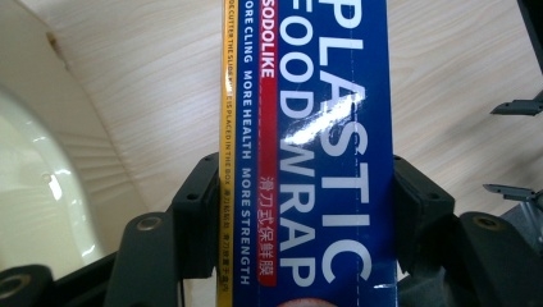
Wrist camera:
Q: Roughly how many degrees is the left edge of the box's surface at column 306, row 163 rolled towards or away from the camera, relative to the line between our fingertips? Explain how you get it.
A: Normal (right, down, forward): [0.04, -0.11, -0.99]
Line between the fingertips: [1.00, 0.01, 0.00]
Result: 2° towards.
